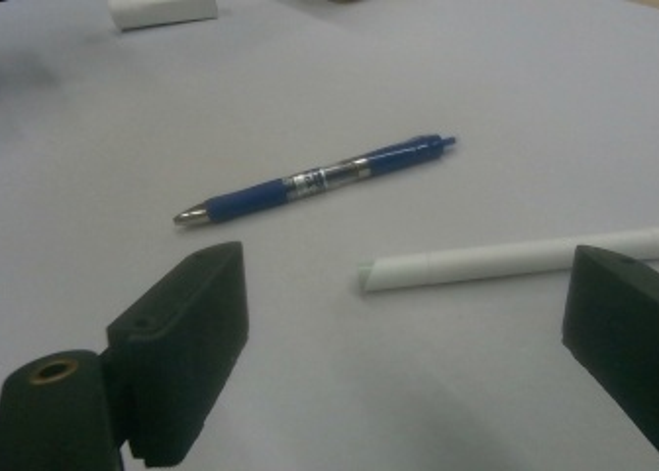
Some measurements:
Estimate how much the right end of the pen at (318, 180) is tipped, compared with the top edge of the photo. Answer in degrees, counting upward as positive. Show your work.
Ends: right (456, 140); left (174, 223)
Result: 16

